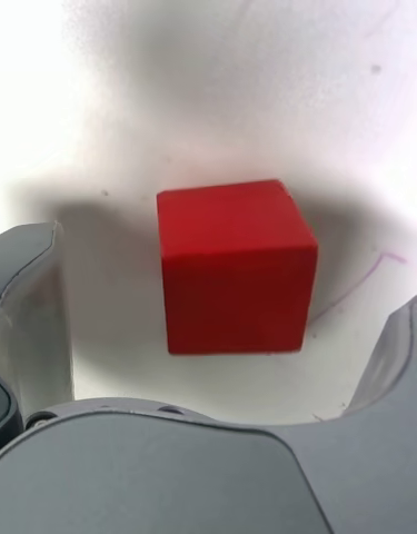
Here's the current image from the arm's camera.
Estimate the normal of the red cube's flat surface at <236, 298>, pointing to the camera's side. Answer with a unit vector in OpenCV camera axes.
[0.15, 0.53, -0.84]
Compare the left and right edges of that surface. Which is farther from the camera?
Right.
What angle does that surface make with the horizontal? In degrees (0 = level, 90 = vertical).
4 deg.
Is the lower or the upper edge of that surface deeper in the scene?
Lower.
